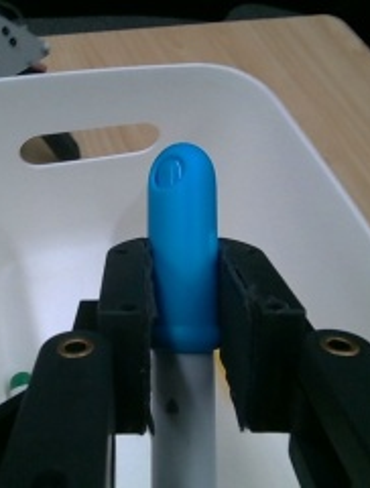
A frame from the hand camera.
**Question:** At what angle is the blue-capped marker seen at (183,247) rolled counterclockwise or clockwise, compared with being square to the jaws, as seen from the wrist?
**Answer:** 0°.

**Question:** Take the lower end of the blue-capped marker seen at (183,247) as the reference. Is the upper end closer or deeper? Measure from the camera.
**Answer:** Deeper.

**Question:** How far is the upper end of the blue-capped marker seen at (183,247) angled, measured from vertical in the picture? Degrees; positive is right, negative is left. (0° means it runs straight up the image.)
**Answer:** -1

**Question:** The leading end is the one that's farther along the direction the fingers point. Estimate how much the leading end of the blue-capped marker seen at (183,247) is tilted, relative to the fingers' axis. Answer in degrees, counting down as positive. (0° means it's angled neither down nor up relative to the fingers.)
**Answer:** -59

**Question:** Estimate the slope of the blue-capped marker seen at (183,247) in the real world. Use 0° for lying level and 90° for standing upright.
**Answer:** 18°.

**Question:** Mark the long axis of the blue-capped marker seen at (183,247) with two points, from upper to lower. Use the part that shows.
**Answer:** (180,143) and (185,352)

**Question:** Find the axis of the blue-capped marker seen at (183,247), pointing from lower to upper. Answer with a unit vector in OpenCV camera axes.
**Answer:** x=-0.02, y=-0.97, z=0.23

